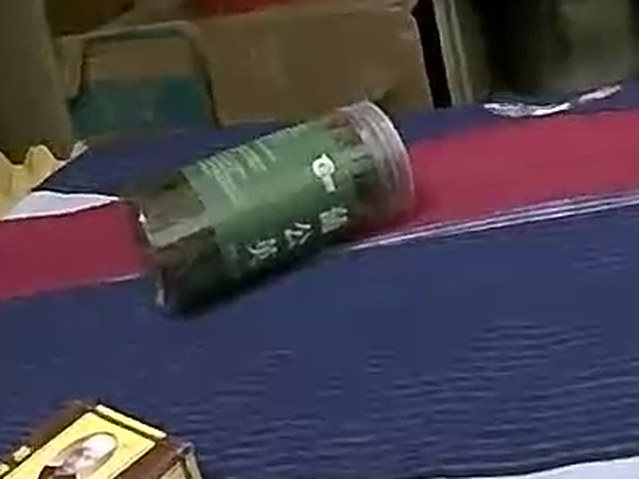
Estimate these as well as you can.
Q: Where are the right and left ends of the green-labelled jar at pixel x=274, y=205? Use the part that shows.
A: x=406, y=145 and x=143, y=266
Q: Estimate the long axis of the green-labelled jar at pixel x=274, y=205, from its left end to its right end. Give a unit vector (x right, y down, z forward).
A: x=0.85, y=-0.40, z=0.35
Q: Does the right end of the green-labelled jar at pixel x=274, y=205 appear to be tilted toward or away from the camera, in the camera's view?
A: Away.
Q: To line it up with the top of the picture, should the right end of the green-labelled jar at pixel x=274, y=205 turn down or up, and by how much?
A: Turn it 25 degrees down.
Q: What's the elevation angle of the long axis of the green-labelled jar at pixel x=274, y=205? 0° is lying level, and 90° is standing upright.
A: 2 degrees.
